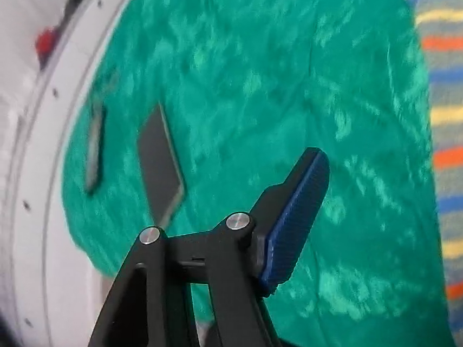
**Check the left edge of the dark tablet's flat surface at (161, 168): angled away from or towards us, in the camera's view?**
Away from us.

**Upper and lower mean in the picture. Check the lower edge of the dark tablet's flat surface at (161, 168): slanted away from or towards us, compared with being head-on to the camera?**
Towards us.

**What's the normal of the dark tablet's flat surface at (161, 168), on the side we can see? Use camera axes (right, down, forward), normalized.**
x=-0.74, y=-0.23, z=-0.63

